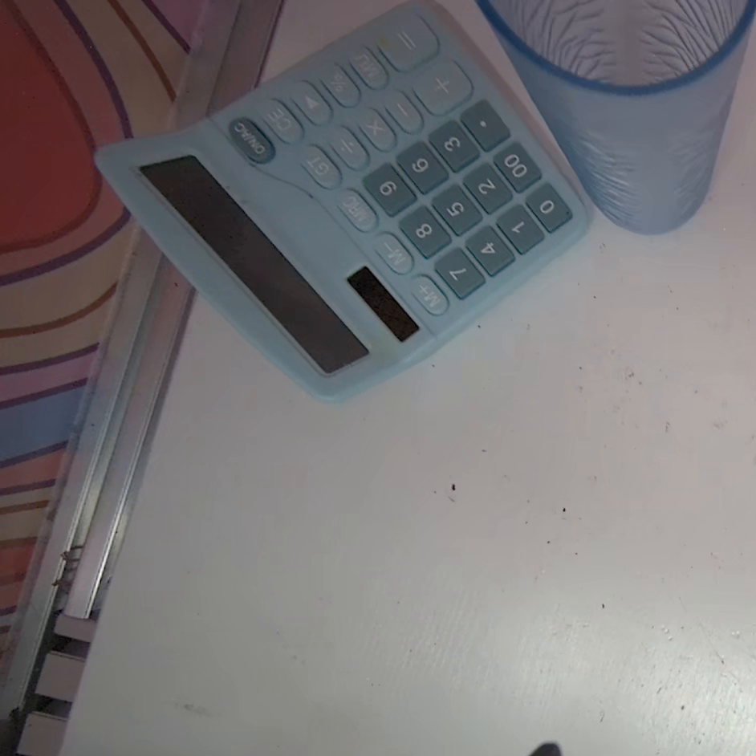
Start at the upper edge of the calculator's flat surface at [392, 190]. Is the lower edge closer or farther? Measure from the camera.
Closer
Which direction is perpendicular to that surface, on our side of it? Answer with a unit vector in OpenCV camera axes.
(-0.34, -0.14, -0.93)
